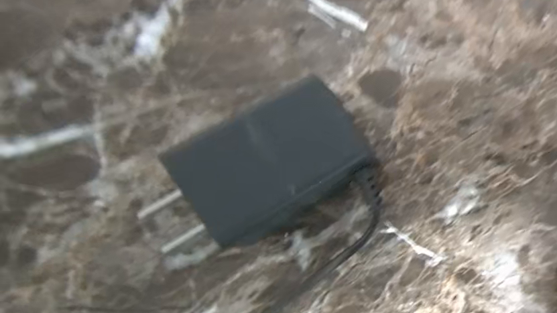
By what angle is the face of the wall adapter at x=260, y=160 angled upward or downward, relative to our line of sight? 6° up
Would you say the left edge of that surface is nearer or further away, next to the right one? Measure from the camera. further away
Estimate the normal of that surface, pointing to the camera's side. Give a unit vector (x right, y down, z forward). [-0.33, -0.11, -0.94]
